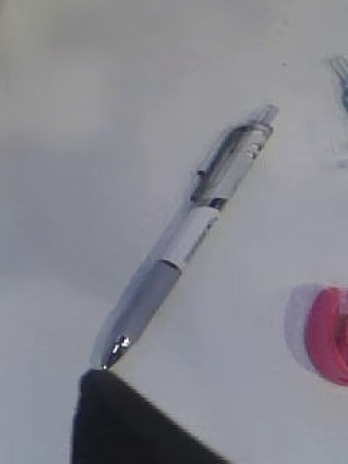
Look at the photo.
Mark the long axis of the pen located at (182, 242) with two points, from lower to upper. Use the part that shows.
(103, 369) and (269, 104)
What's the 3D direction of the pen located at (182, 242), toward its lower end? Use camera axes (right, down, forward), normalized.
x=-0.46, y=0.80, z=-0.39
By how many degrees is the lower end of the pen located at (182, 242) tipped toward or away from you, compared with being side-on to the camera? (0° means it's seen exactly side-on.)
toward by 24°
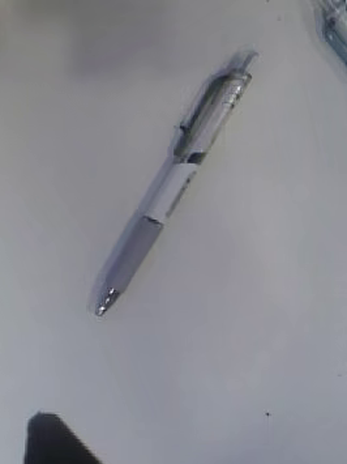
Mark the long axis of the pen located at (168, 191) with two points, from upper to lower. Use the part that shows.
(249, 49) and (98, 315)
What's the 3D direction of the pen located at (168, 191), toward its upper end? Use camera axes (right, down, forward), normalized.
x=0.46, y=-0.88, z=0.12
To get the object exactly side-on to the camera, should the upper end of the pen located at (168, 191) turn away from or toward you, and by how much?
turn it toward me by 10°
